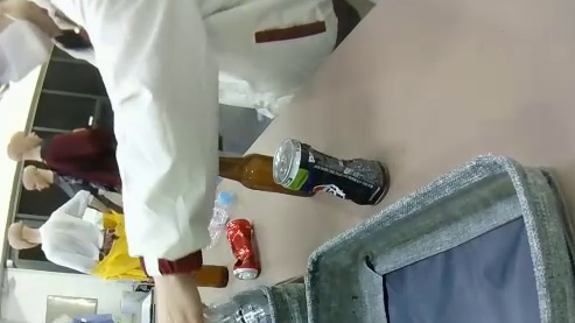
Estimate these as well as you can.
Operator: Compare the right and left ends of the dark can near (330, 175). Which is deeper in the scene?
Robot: the right end
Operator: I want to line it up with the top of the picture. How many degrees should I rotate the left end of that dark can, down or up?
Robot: turn it 12° down
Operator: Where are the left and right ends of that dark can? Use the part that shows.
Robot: (272, 164) and (387, 188)
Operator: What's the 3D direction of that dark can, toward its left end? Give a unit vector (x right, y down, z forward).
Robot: [-0.92, -0.18, -0.35]
